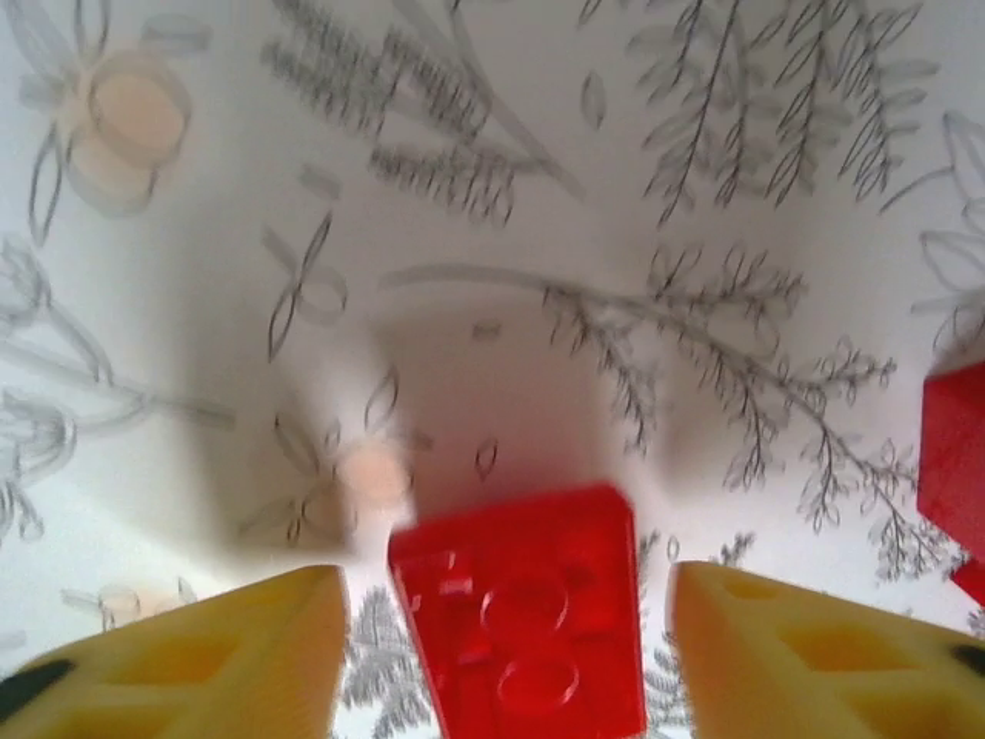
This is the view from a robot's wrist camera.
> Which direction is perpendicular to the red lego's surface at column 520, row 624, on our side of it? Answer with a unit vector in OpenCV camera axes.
(0.14, 0.43, -0.89)
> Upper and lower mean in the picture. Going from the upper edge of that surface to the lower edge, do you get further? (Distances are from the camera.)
Yep.
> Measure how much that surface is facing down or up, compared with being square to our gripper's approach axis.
0 degrees.
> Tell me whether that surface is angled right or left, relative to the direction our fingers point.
Right.
